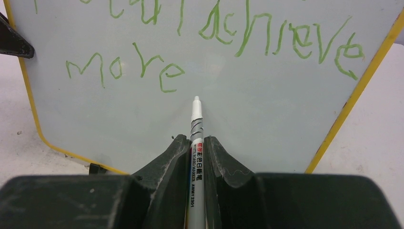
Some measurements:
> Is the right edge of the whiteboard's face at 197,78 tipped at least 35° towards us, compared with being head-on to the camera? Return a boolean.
false
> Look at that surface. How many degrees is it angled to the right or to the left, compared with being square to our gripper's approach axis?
left by 16°
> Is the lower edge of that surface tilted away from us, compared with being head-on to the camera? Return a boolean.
true
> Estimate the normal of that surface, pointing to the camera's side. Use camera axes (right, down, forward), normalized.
x=-0.25, y=0.45, z=-0.86
